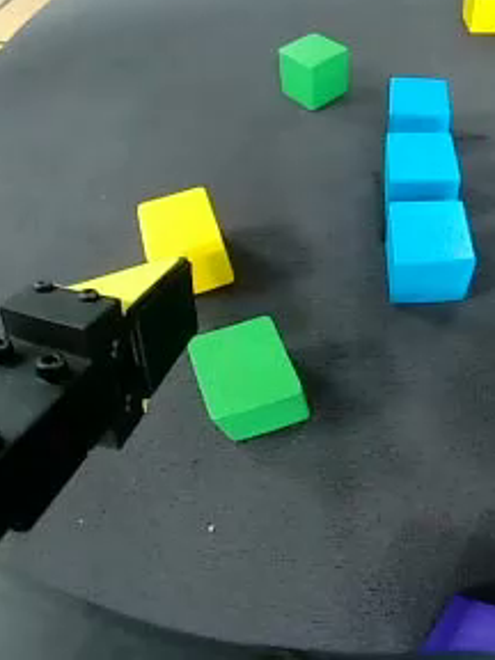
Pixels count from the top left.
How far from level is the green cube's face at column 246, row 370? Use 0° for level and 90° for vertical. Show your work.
Normal (right, down, forward): [-0.17, -0.43, -0.89]
Up: [-0.18, -0.45, -0.87]
Result: 2 degrees

